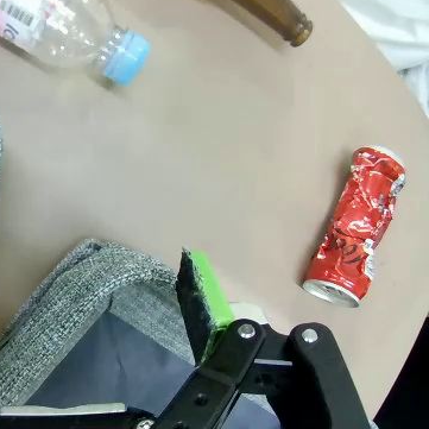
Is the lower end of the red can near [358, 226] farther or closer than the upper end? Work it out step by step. Ends: lower [326, 301]; upper [384, 148]
Axis, upper to lower (right, down, forward): x=-0.45, y=0.87, z=-0.21
Result: Closer.
